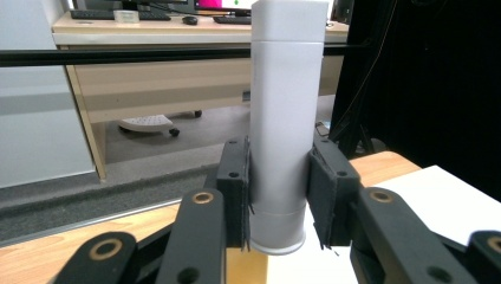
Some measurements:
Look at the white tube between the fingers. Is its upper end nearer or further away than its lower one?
Nearer.
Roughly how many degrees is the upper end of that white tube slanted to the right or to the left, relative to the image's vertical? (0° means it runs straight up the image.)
5 degrees to the right.
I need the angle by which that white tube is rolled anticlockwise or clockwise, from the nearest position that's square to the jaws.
3 degrees clockwise.
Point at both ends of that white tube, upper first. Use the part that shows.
(294, 0) and (272, 254)
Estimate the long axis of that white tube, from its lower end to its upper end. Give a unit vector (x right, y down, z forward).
(0.04, -0.95, -0.30)
